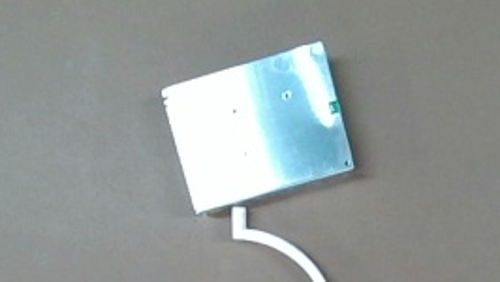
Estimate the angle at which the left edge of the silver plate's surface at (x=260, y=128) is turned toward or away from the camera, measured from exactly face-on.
5 deg away.
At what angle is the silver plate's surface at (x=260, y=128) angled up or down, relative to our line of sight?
7 deg up.
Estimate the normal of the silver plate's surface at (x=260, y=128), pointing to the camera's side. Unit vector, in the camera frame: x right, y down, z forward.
(-0.10, -0.10, -0.99)
